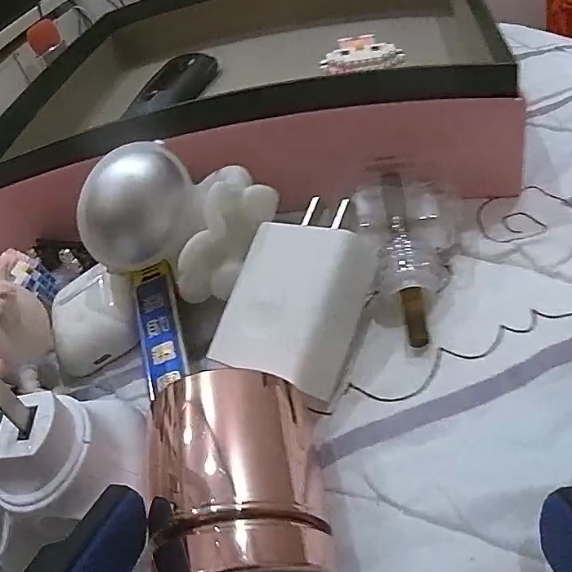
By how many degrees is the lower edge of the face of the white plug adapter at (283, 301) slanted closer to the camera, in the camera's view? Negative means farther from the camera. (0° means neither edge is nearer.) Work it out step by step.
Normal (right, down, forward): (-0.52, -0.38, -0.76)
Result: 25
